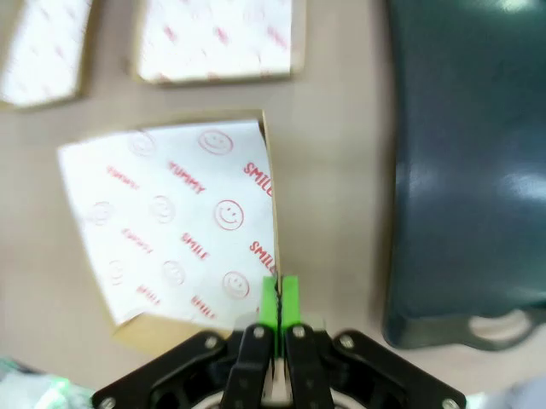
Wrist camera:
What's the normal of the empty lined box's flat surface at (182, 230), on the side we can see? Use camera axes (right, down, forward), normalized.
x=-0.14, y=0.21, z=-0.97
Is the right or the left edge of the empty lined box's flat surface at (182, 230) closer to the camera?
The right edge
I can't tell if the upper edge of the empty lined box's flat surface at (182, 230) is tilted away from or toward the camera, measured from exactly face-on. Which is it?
Toward the camera
